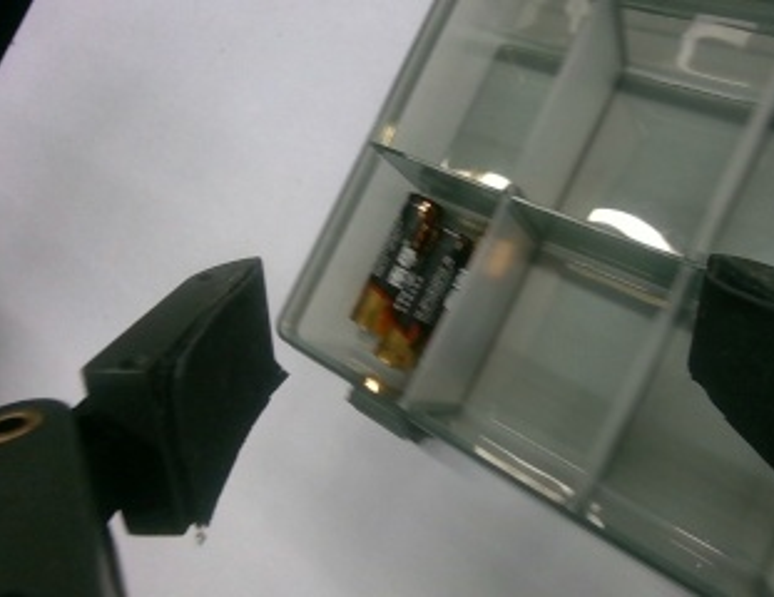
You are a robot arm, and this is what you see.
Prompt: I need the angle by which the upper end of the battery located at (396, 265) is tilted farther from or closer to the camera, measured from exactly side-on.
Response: Closer by 3 deg.

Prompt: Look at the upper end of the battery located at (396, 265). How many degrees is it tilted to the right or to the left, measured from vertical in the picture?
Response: Right by 29 deg.

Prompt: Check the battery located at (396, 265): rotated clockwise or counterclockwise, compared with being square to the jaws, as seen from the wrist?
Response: CW.

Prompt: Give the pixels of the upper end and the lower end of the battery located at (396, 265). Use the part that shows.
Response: (431, 201) and (361, 329)

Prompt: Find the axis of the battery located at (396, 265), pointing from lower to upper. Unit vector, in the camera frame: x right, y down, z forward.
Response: x=0.48, y=-0.87, z=-0.12

